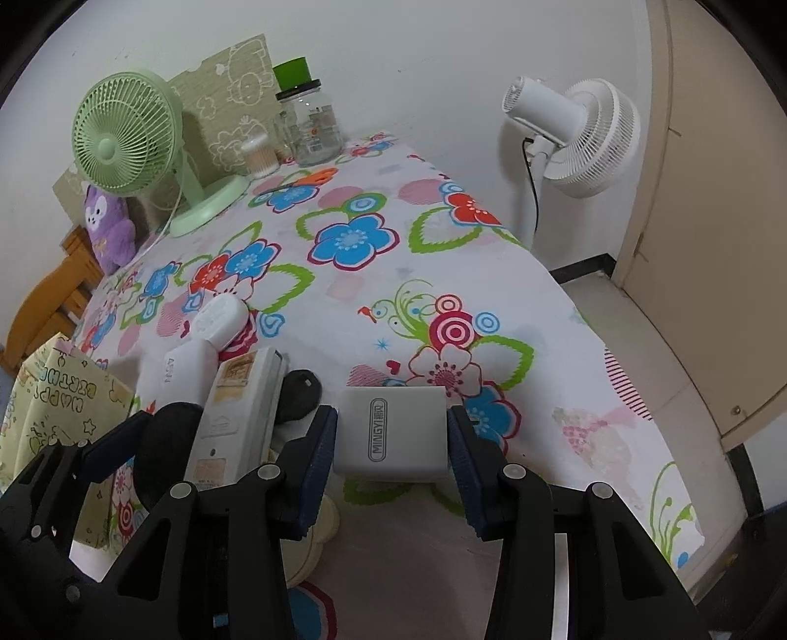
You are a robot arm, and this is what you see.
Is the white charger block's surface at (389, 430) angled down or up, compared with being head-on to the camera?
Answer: up
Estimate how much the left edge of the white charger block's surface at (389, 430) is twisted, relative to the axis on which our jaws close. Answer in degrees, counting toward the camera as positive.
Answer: -3
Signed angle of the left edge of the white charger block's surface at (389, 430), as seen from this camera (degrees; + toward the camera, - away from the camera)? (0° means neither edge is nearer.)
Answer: -3
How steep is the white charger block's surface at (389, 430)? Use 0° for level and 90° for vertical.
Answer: 9°
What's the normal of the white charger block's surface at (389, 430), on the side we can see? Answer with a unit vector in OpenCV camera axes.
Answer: x=-0.05, y=-0.59, z=-0.81
